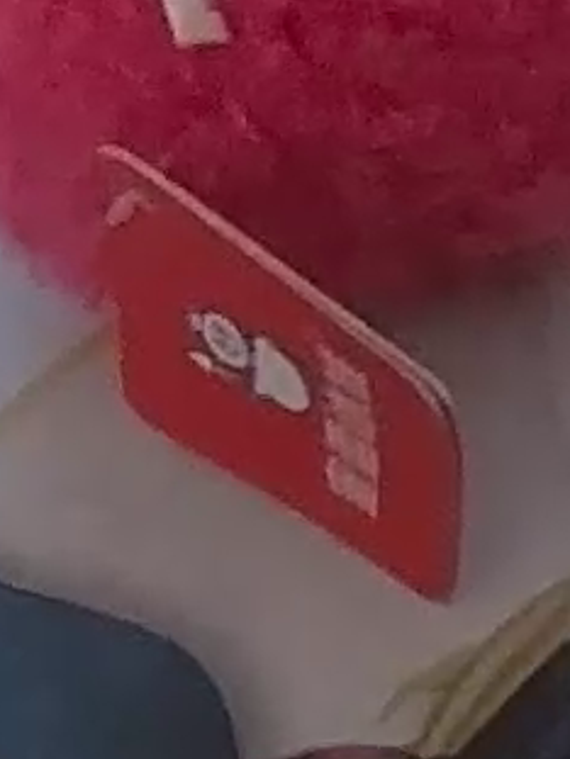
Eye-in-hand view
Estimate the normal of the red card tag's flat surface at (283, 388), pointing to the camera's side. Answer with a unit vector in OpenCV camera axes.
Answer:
x=-0.60, y=0.66, z=-0.44
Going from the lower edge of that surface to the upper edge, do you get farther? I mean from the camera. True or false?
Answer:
false
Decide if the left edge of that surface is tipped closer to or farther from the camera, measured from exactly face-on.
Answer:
farther
